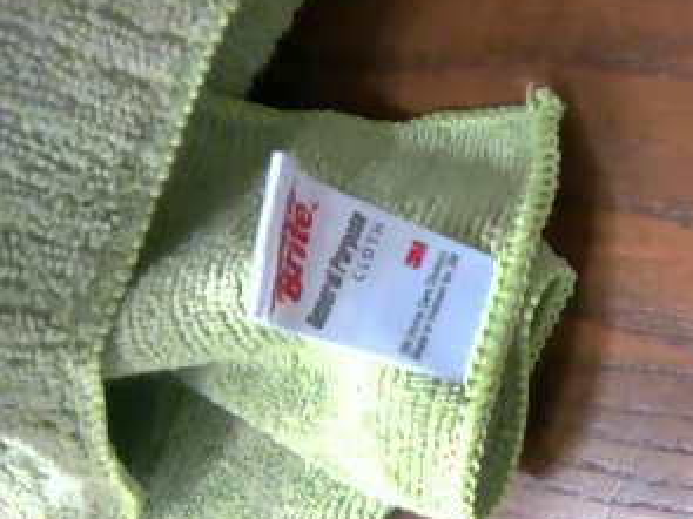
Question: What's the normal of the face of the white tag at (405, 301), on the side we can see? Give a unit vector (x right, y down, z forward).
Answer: (0.16, -0.05, -0.99)

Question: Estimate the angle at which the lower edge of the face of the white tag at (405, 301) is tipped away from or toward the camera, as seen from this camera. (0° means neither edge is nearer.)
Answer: 0°

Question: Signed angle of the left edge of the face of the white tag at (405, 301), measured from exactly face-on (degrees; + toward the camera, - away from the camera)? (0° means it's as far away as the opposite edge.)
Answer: 13

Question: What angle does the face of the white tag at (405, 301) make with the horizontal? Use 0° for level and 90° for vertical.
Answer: 54°

